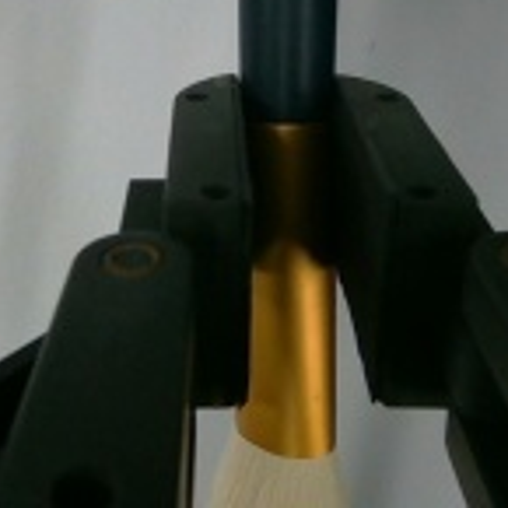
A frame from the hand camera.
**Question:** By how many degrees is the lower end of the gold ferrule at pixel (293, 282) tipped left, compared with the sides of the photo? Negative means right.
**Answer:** 0

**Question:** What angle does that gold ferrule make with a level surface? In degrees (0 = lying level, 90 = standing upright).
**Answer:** 3 degrees

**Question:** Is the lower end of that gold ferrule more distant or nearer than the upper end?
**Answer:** more distant

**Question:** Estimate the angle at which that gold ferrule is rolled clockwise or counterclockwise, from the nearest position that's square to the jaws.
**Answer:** 0 degrees

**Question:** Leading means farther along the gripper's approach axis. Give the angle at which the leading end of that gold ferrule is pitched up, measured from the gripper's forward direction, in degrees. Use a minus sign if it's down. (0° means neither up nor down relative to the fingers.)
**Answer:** 74

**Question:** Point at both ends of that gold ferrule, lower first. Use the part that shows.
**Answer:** (292, 456) and (293, 124)

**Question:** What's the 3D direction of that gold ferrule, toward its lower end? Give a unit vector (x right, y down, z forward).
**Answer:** x=0.00, y=0.97, z=0.25

